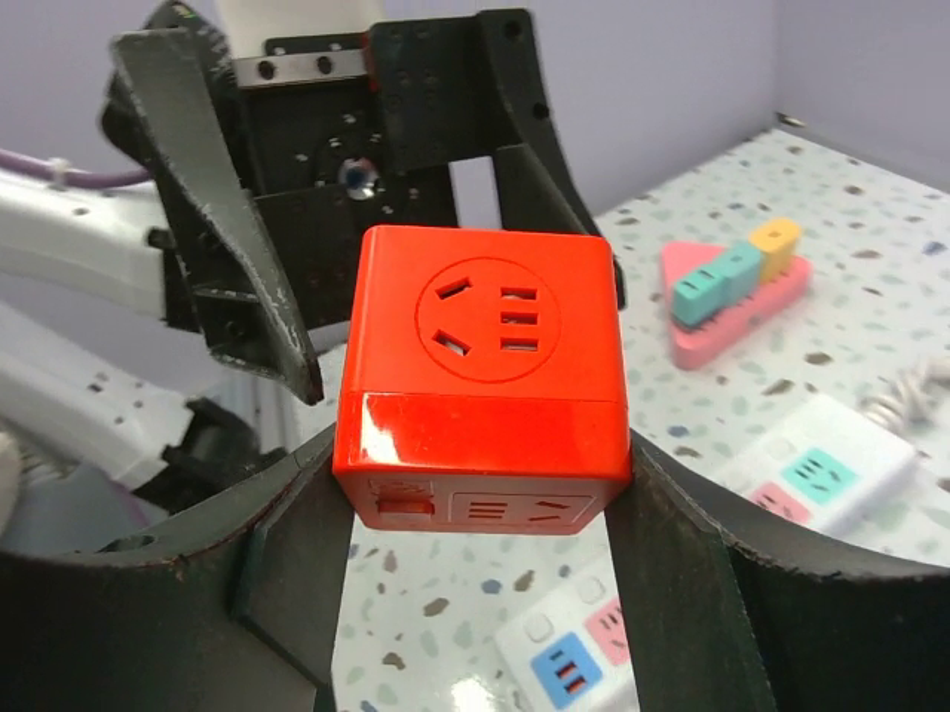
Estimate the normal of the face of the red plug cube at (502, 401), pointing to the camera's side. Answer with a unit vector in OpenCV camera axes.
[0.05, -0.45, -0.89]

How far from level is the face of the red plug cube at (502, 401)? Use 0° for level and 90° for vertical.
29°

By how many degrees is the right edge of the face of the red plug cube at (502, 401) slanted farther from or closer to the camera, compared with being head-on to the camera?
farther by 6°

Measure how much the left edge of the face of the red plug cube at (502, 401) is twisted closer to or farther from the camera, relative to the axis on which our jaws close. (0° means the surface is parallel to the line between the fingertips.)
closer by 4°

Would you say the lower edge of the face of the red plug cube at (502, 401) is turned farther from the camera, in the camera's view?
nope

